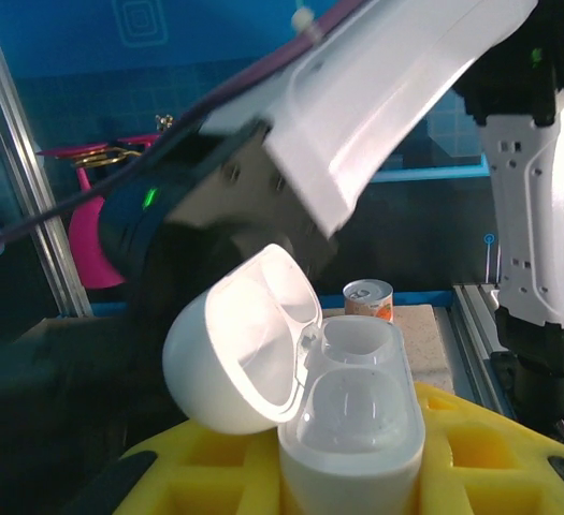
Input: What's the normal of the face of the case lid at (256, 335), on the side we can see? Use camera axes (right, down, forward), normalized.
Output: [0.80, -0.52, -0.31]
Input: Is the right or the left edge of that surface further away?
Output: The right edge
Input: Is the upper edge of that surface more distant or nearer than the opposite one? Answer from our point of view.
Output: More distant
